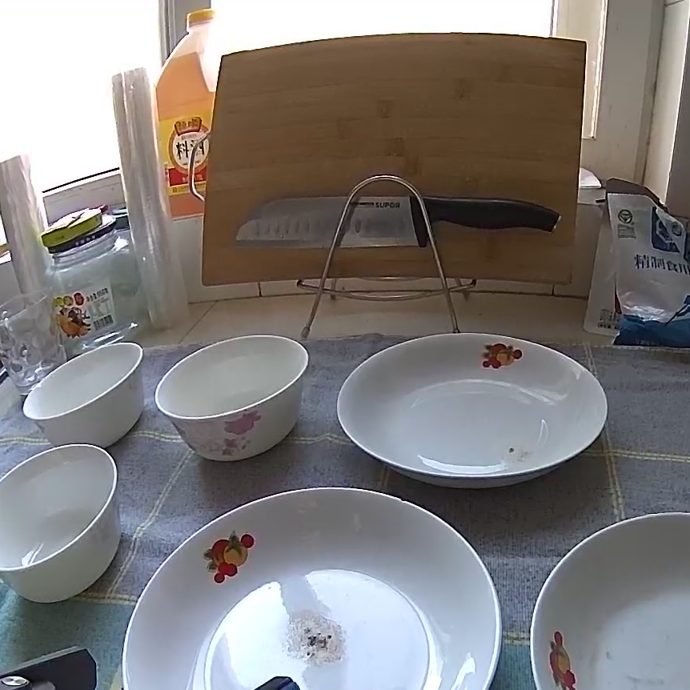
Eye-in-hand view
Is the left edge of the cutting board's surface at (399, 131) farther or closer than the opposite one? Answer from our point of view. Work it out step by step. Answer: Normal (right, down, forward): (-0.24, 0.07, -0.97)
Result: Farther.
